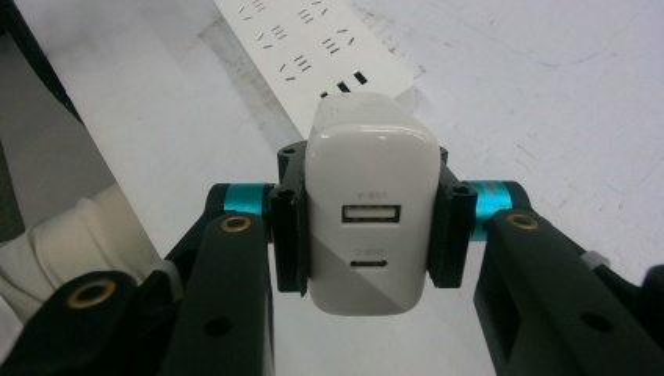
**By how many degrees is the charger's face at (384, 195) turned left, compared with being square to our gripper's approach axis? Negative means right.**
1

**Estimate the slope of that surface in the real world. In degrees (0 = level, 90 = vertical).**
46°

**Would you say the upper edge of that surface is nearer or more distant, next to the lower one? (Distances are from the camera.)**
nearer

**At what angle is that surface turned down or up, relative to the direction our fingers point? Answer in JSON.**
{"direction": "down", "degrees": 4}

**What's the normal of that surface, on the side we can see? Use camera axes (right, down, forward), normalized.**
[-0.01, 0.38, -0.92]

